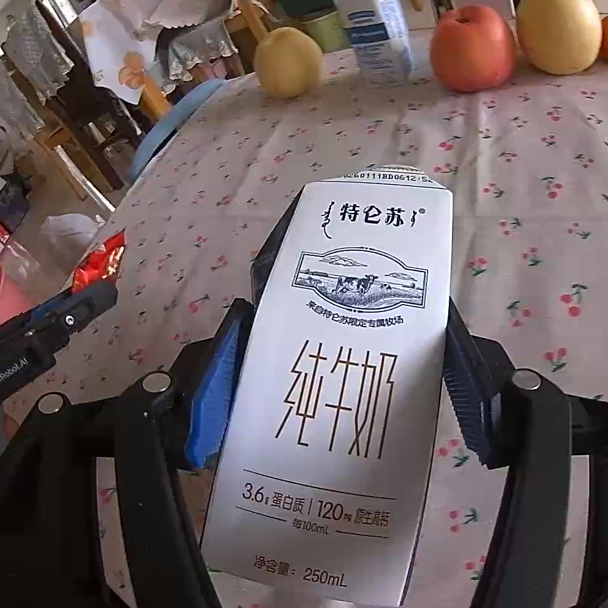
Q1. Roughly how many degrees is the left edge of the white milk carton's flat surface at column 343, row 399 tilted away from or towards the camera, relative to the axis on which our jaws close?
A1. 3° away from the camera

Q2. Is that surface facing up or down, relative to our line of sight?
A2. Up

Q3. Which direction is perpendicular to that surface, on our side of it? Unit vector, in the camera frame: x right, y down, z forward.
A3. x=-0.14, y=-0.40, z=-0.91

